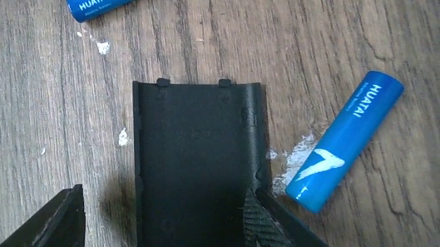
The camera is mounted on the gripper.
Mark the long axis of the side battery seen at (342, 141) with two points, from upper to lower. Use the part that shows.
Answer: (387, 74) and (300, 204)
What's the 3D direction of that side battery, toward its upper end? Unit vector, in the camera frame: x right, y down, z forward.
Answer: x=0.55, y=-0.84, z=-0.03
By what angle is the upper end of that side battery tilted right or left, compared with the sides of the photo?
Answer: right by 34 degrees
